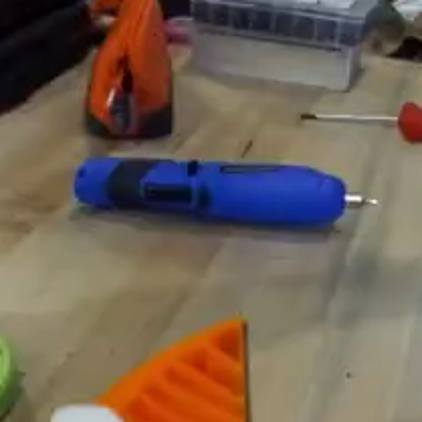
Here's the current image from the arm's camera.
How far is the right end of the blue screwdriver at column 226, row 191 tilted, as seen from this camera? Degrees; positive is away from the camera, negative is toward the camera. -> -7
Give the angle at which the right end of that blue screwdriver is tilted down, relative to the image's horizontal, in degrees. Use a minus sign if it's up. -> 4
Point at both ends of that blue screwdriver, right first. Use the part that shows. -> column 374, row 202 and column 75, row 181
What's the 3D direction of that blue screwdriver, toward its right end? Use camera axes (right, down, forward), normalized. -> (0.99, 0.07, -0.14)
